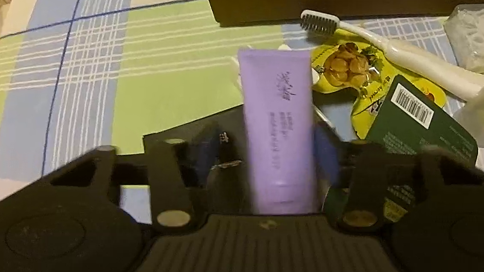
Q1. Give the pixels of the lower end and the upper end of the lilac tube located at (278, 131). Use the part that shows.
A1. (286, 216) and (270, 45)

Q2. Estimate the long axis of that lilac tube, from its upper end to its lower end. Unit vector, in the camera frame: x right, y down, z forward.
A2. x=0.06, y=0.98, z=-0.18

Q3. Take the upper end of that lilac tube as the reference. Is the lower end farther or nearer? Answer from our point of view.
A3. nearer

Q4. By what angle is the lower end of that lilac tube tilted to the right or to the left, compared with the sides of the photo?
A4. 5° right

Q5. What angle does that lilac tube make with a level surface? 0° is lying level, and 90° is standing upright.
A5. 5°

